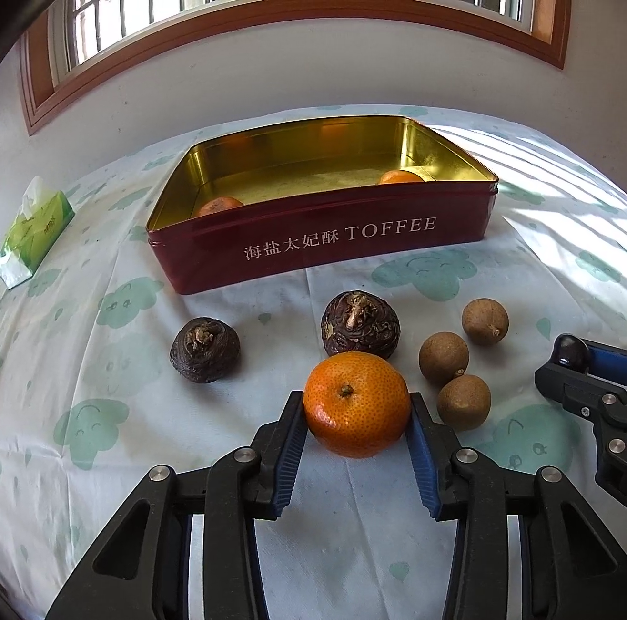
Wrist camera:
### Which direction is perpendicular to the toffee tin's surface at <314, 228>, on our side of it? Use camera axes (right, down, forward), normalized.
(0.18, 0.73, -0.66)

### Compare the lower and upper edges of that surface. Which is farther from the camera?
lower

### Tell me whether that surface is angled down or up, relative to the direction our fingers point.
down

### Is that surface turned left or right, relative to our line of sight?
right

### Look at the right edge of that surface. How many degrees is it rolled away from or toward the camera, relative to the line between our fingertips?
away by 15 degrees

